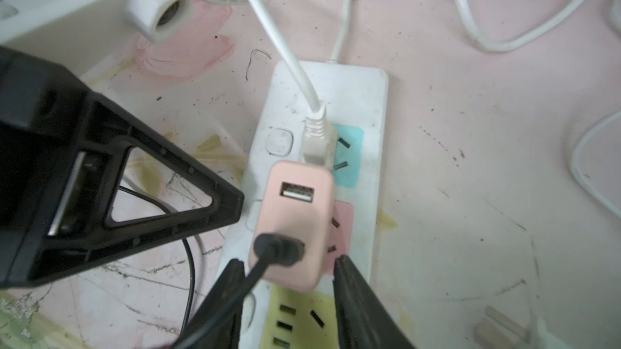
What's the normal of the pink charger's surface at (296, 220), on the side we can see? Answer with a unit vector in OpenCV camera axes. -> [-0.05, -0.19, -0.98]
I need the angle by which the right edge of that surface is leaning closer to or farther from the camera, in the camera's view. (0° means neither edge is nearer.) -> Closer by 6°
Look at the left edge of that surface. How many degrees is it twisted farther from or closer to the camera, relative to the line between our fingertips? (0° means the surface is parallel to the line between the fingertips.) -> Farther by 9°
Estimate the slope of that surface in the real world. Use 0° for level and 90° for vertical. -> 3°
